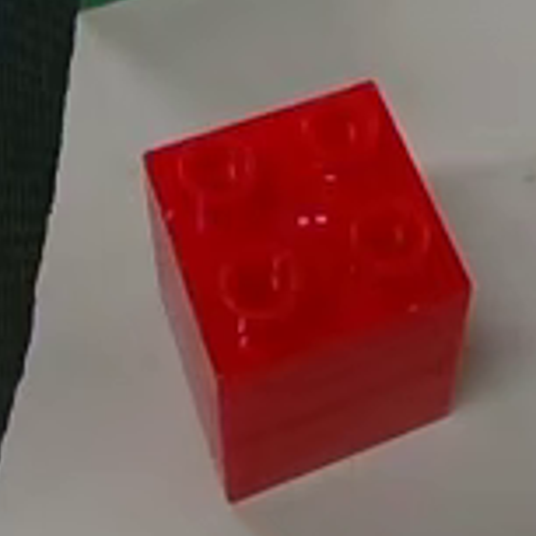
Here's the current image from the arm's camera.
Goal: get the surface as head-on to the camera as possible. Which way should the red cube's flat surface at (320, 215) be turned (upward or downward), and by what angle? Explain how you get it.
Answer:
Normal (right, down, forward): (-0.07, -0.45, -0.89)
Result: Turn it 29 deg down
